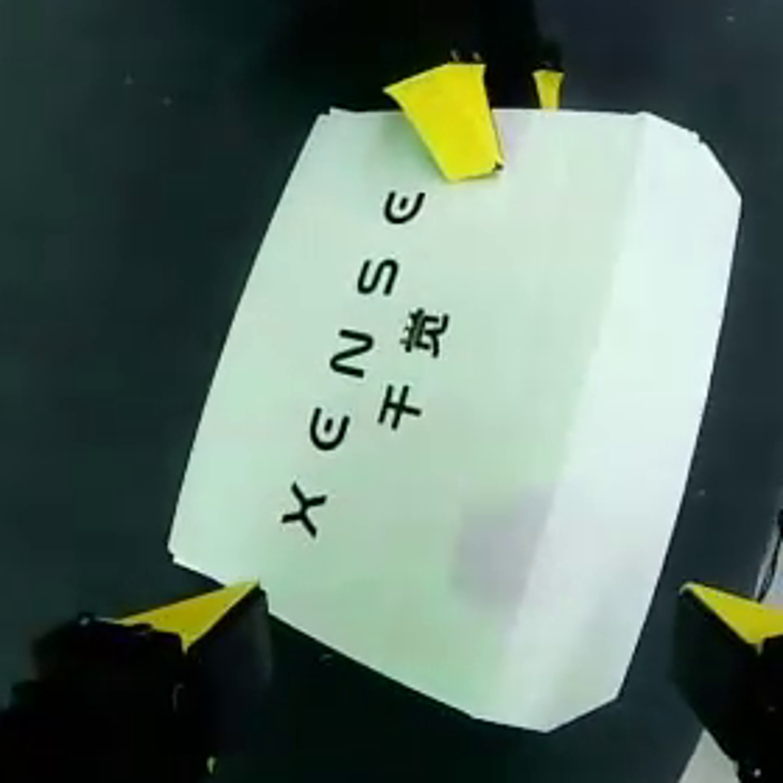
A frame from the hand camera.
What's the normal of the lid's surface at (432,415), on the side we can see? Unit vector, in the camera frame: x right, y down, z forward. (-0.50, -0.23, -0.83)
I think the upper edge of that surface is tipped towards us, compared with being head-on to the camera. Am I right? No
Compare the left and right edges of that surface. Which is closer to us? The right edge
